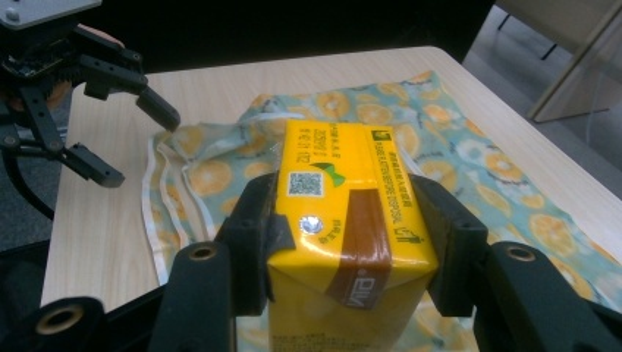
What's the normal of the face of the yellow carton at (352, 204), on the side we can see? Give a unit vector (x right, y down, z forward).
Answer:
x=0.10, y=-0.68, z=-0.73
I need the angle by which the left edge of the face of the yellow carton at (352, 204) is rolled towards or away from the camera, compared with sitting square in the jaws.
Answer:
5 degrees towards
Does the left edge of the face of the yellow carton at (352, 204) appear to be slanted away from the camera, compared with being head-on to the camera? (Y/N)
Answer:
N
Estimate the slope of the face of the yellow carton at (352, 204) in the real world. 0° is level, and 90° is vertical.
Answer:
3 degrees
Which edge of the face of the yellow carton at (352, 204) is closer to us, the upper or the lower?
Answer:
Lower
